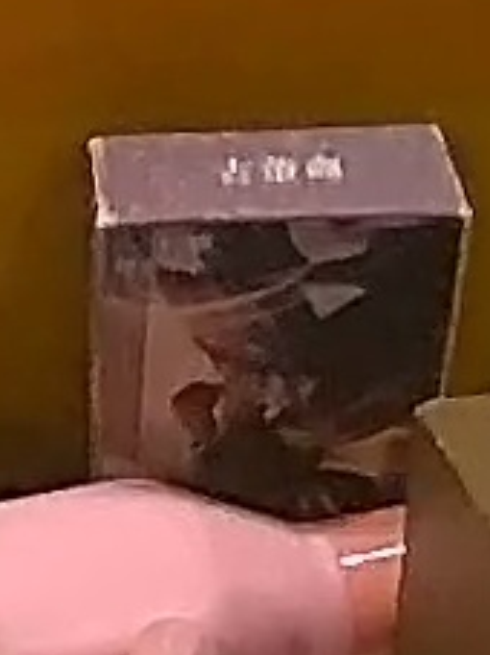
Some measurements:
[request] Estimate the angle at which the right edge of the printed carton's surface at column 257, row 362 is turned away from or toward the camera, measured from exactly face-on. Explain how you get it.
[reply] Normal (right, down, forward): [0.11, 0.48, -0.87]
Result: Away from the camera by 8 degrees
